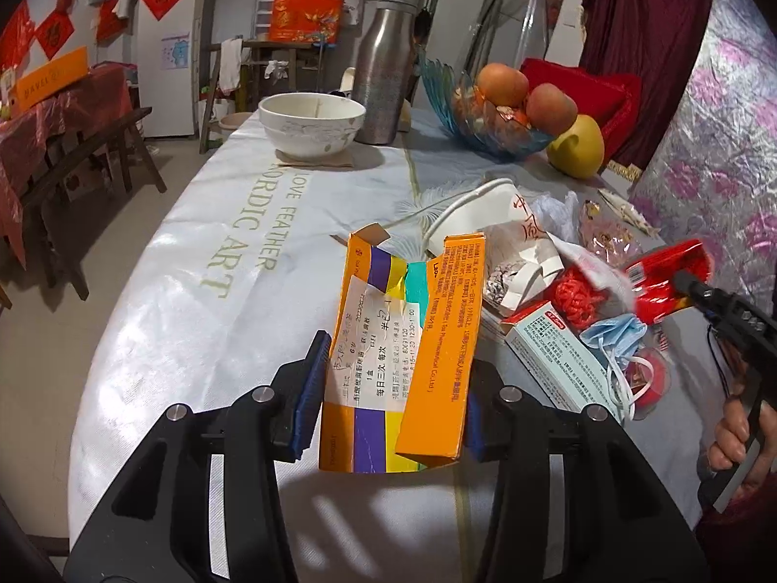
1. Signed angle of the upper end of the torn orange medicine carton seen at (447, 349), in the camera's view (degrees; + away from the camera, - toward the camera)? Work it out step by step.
Ends: upper (463, 231); lower (423, 465)
Axis, lower to upper (right, down, forward): x=0.24, y=-0.80, z=0.54
Result: 29
